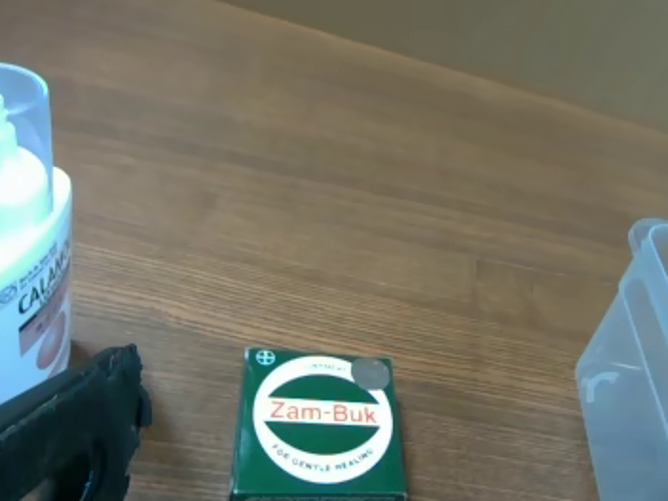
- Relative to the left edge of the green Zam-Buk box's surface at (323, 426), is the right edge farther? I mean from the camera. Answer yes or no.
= Yes
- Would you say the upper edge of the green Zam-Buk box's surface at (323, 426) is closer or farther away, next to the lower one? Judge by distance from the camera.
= Farther away
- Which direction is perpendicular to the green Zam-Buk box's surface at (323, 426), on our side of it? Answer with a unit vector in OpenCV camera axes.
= [0.22, -0.71, -0.66]
